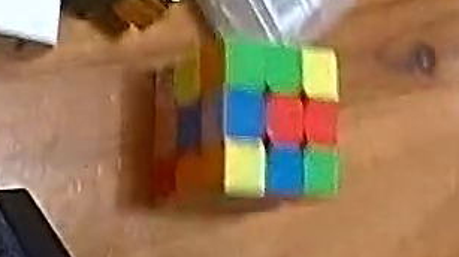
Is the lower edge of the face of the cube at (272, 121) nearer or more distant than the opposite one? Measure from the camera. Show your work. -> Normal (right, down, forward): (0.56, -0.15, -0.81)
Result: nearer
